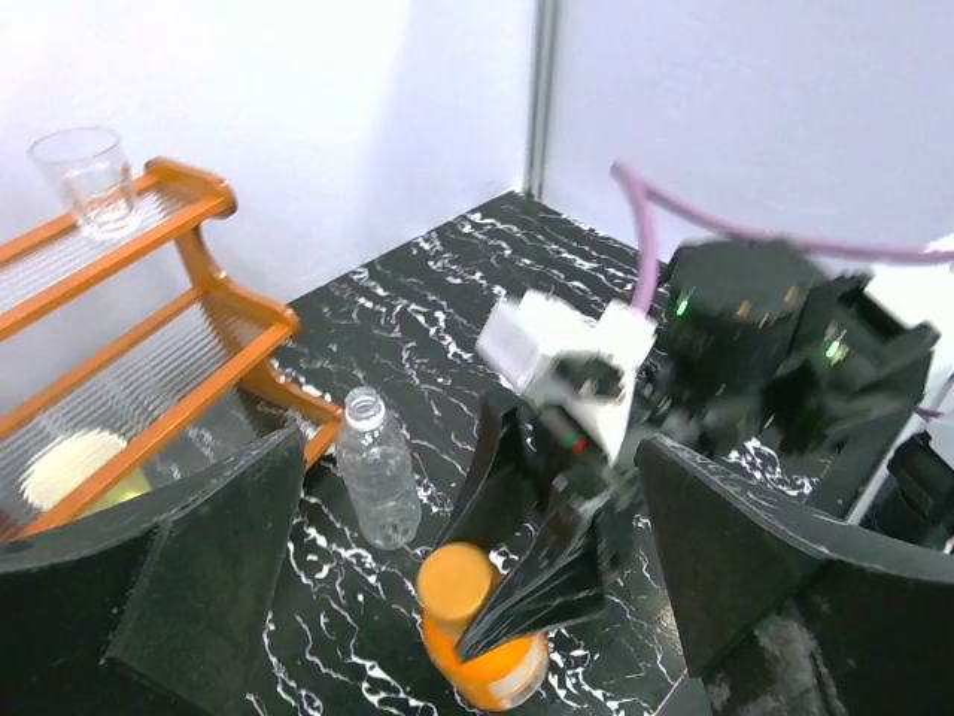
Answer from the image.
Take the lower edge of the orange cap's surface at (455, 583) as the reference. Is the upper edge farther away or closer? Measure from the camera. Farther away
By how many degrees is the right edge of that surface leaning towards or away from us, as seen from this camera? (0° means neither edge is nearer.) Towards by 12 degrees
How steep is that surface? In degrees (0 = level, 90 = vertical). 12 degrees
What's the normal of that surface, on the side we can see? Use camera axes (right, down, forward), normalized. (-0.17, -0.61, -0.77)
